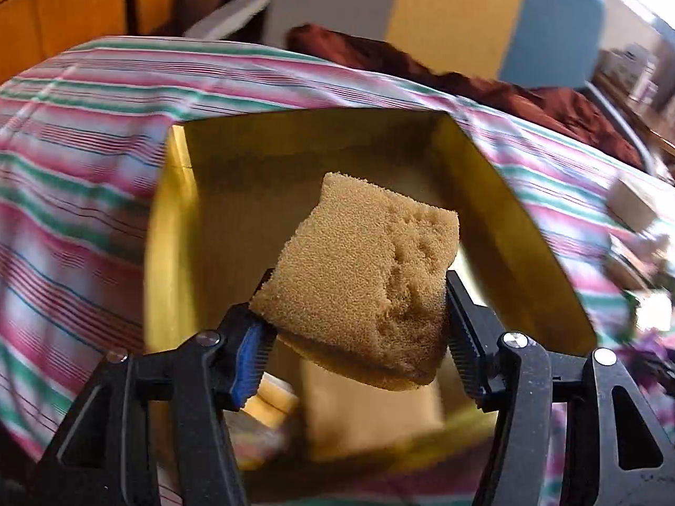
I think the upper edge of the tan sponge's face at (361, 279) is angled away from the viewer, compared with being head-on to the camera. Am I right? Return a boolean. true
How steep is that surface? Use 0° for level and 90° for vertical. 3 degrees
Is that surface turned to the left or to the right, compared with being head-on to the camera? right
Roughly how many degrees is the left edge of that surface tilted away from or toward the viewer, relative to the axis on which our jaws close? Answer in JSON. {"direction": "toward", "degrees": 10}
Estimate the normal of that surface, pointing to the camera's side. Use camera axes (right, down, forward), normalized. (0.13, -0.47, -0.87)
